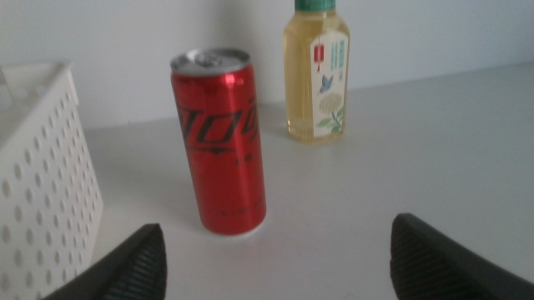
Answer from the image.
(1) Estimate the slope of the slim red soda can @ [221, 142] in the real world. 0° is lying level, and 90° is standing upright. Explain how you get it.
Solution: Ends: upper [208, 48]; lower [234, 234]
Axis, lower to upper (right, down, forward): [-0.05, -0.81, -0.58]
Up: [-0.05, -0.87, -0.48]
Result: 83°
